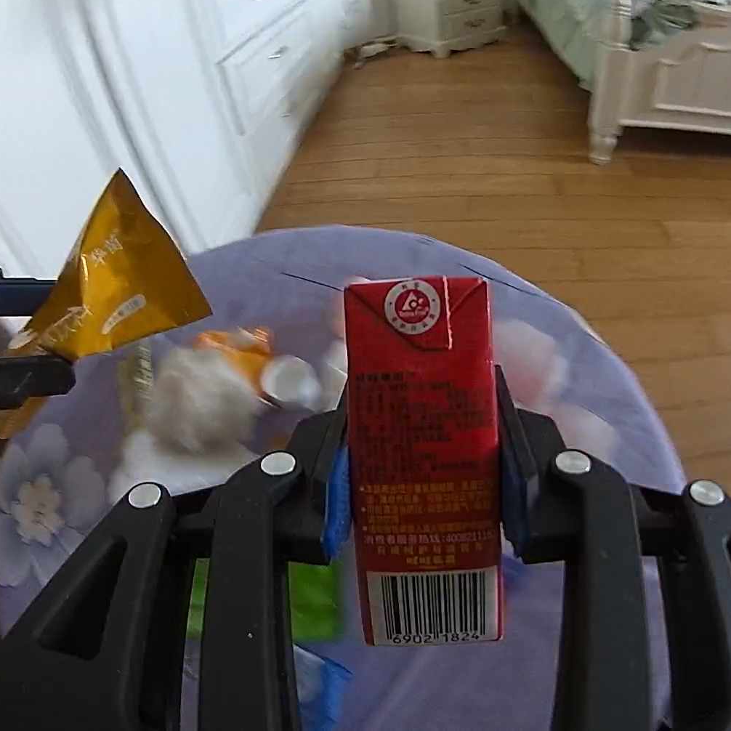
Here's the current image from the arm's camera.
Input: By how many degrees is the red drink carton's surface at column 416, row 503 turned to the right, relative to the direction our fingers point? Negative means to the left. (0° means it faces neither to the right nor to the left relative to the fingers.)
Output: -3
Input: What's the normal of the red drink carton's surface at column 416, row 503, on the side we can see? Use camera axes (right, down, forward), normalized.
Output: x=-0.18, y=-0.01, z=-0.98
